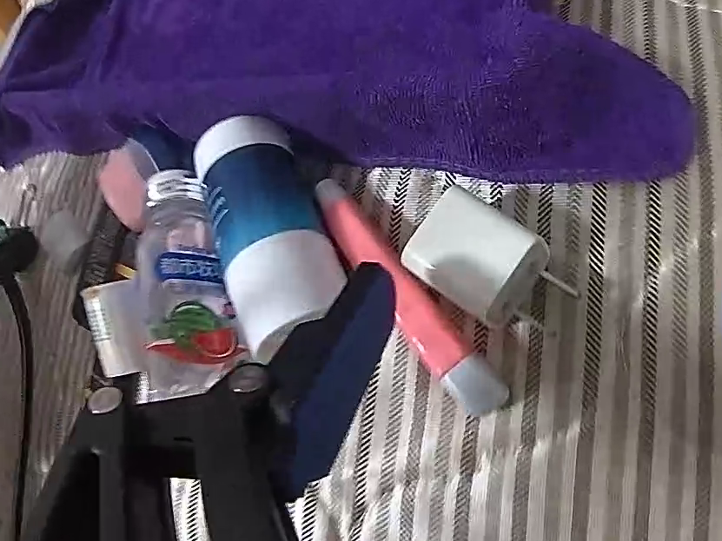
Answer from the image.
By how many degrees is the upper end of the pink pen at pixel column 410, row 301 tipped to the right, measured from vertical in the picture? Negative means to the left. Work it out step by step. Ends: upper column 331, row 185; lower column 497, row 411
Result: -36
